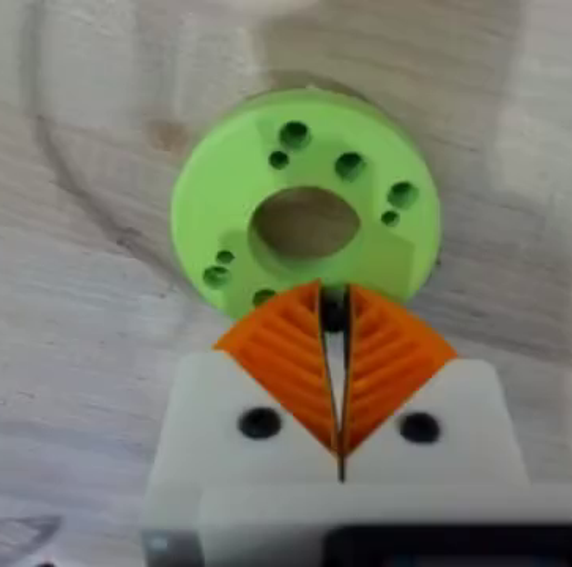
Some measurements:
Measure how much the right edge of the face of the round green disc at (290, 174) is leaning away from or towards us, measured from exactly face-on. 5 deg towards us
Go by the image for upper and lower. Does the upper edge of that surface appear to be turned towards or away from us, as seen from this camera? towards us
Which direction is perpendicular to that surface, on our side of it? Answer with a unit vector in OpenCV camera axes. [-0.08, 0.52, -0.85]
